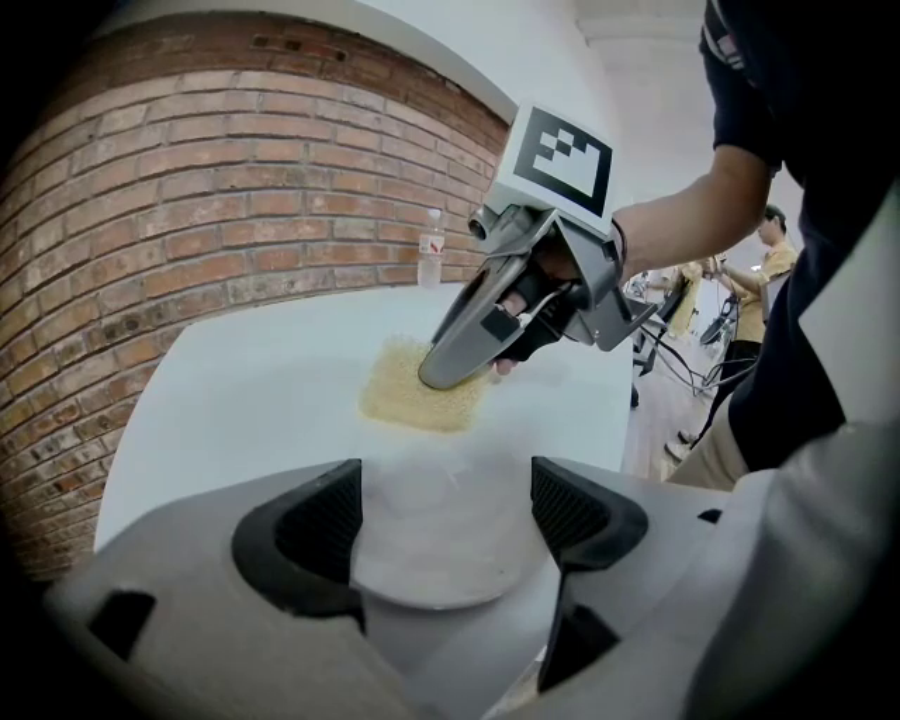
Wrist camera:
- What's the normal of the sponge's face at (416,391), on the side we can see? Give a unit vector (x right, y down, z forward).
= (0.11, -0.08, -0.99)
